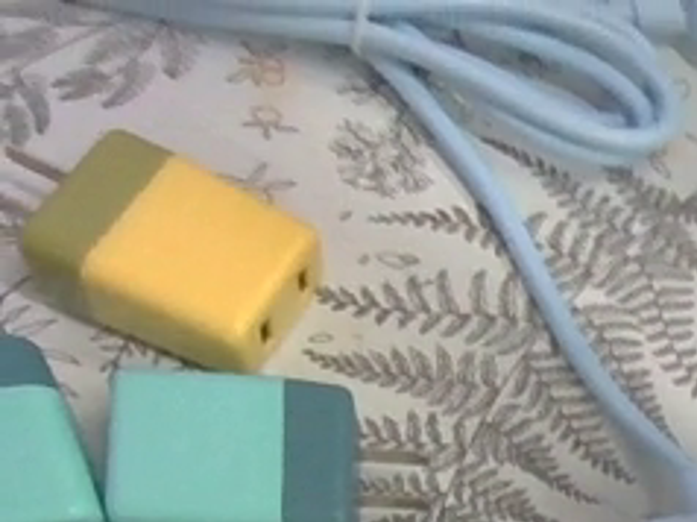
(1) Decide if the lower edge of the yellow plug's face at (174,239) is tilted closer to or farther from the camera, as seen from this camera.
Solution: closer
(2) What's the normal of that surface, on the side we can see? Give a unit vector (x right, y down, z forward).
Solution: x=0.04, y=-0.51, z=-0.86
